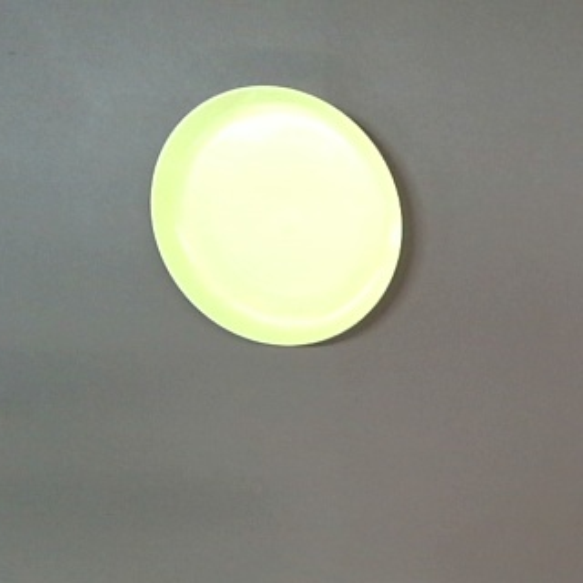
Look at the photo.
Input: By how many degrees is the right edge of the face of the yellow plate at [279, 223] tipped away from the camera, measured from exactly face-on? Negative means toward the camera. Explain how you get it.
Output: Normal (right, down, forward): (-0.28, 0.12, -0.95)
Result: -17
